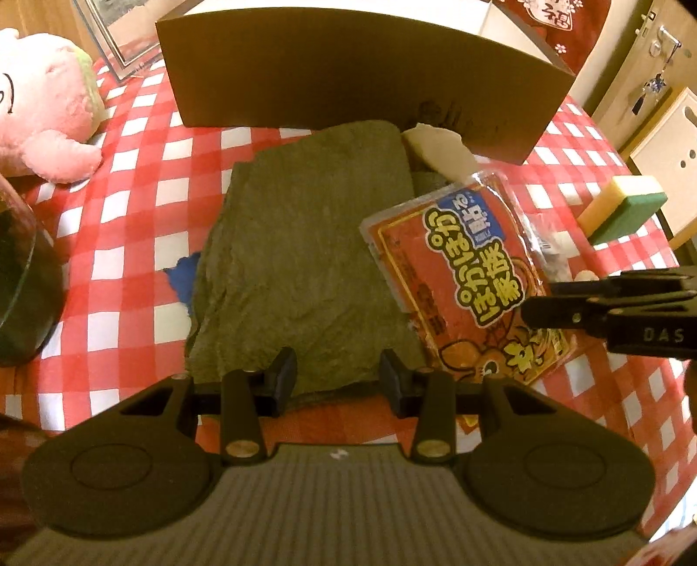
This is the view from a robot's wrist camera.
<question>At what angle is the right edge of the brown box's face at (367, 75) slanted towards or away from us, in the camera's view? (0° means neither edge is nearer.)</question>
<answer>1° towards</answer>
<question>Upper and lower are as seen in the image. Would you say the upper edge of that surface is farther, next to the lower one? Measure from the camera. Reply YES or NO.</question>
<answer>NO</answer>
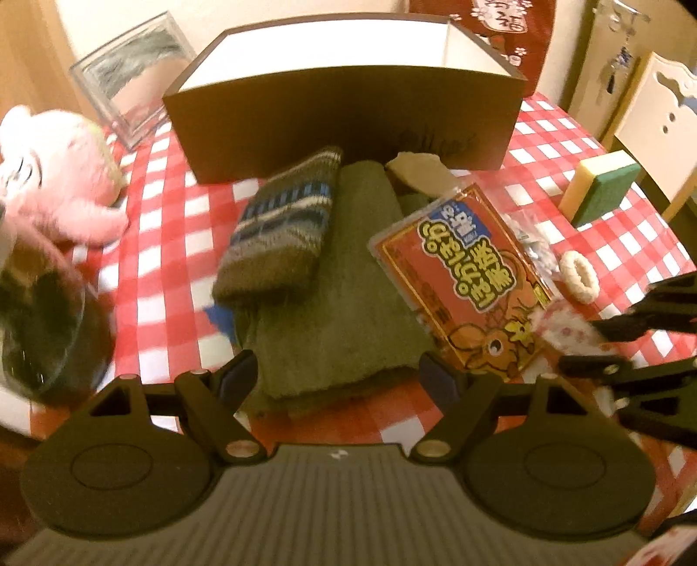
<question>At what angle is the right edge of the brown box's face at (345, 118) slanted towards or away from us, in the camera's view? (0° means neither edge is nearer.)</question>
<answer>3° away</answer>
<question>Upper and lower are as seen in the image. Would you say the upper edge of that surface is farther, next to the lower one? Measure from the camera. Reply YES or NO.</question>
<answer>NO</answer>
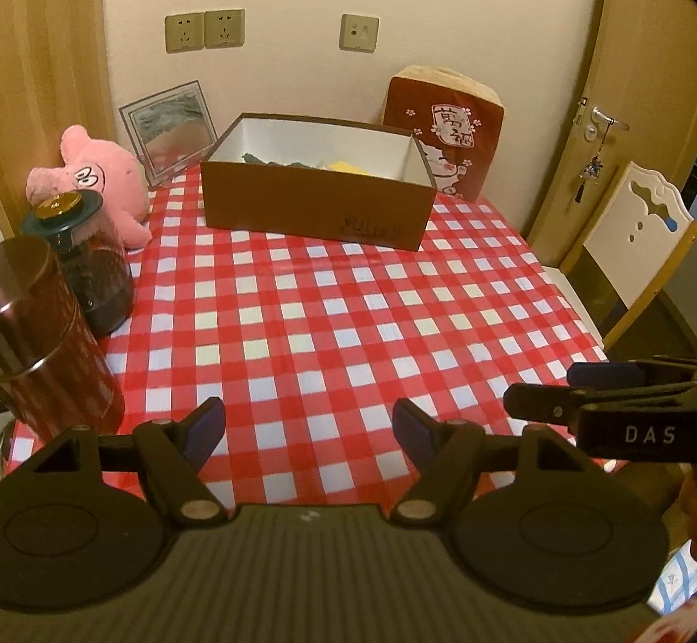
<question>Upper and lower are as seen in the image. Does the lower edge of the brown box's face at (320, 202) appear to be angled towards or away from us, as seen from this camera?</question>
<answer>Away</answer>
